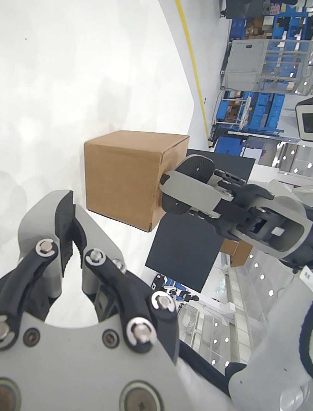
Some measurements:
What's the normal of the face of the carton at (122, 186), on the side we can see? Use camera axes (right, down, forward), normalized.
[-0.31, 0.42, -0.85]
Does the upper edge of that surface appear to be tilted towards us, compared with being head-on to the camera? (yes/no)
yes
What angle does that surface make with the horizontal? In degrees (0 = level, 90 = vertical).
89°
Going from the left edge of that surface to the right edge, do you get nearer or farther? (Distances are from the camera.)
nearer
